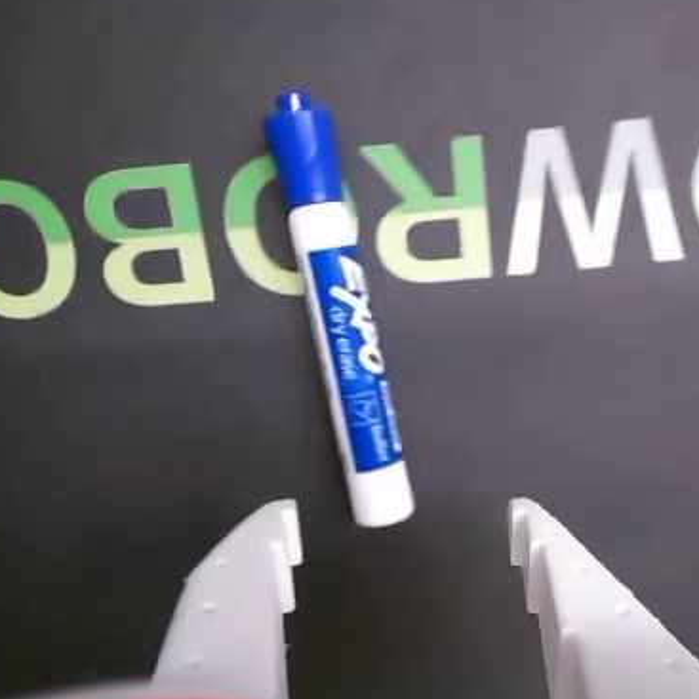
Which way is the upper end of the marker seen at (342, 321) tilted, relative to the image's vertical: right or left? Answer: left
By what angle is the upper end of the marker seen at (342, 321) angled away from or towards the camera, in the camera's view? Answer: towards the camera by 4°
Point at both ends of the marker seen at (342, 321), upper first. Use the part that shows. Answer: (290, 93) and (388, 525)
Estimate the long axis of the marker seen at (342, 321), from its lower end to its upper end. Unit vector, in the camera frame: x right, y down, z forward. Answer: x=-0.21, y=-0.97, z=-0.11
